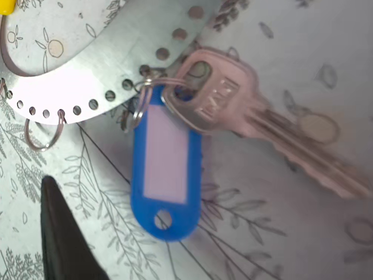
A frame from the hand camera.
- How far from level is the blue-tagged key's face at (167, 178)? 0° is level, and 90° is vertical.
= 26°
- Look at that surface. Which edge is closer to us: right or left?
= left
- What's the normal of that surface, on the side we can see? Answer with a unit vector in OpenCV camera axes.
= (0.35, 0.02, -0.94)
